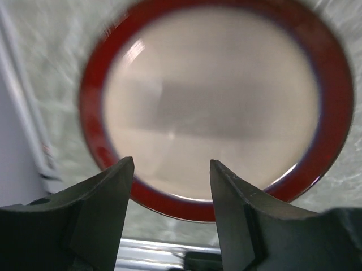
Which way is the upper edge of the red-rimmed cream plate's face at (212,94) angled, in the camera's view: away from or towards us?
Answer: towards
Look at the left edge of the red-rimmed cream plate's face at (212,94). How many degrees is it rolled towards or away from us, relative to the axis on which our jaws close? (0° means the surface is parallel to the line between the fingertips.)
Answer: away by 5 degrees
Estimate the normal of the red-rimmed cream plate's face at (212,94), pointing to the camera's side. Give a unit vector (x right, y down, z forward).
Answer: x=-0.10, y=0.49, z=-0.87
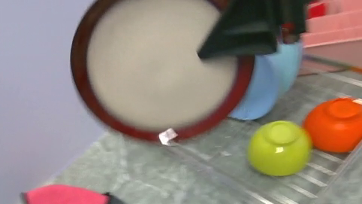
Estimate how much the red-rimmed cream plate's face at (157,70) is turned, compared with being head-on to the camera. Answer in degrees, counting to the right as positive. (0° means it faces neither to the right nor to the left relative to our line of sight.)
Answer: 0
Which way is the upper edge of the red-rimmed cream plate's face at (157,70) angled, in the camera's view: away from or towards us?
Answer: towards
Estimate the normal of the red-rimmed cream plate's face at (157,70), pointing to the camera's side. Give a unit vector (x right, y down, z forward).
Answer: x=0.06, y=0.43, z=-0.90
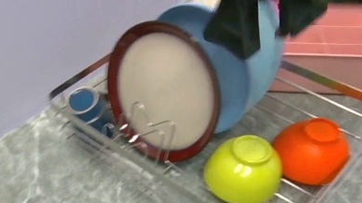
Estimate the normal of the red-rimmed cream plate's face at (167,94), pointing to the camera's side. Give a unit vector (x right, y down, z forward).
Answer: x=-0.56, y=0.24, z=-0.80
